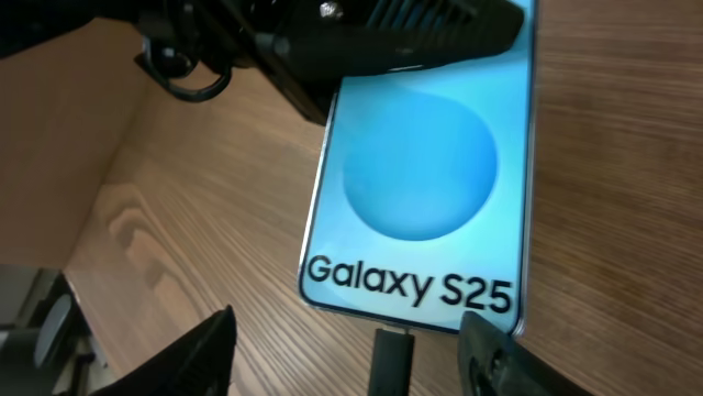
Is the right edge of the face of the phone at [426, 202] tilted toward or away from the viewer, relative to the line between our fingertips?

Toward the viewer

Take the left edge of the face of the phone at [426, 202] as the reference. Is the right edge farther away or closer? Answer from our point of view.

Closer

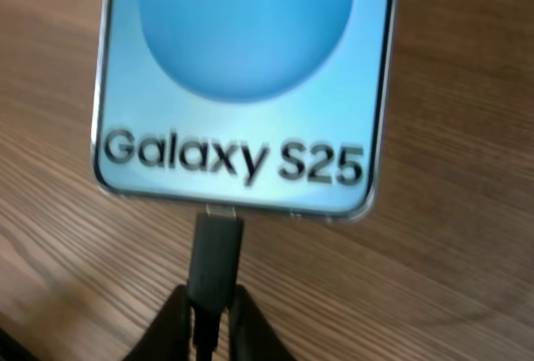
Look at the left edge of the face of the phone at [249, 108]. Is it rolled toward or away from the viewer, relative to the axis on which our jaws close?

Away from the viewer

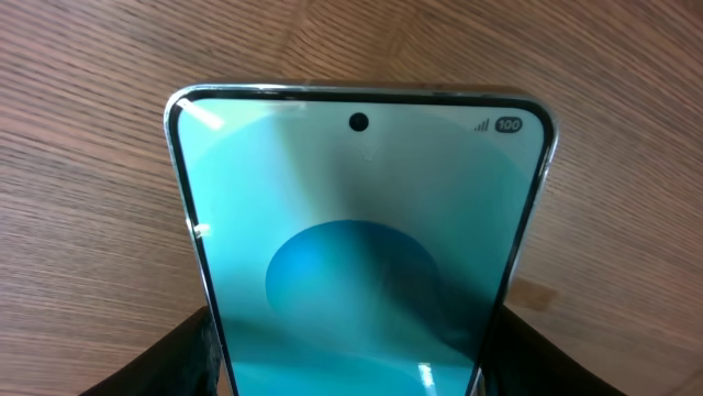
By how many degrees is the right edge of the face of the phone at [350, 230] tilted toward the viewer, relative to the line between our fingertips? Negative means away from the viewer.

0

